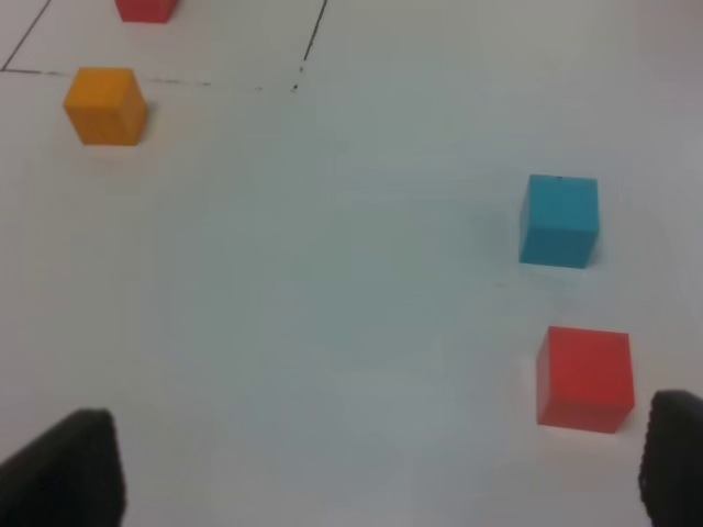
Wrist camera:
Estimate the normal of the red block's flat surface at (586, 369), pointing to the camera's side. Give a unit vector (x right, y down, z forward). (-0.03, -0.56, -0.83)
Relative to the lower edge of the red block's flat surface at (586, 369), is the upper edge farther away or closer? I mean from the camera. Farther away.
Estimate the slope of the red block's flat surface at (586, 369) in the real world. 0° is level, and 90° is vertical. 2°.
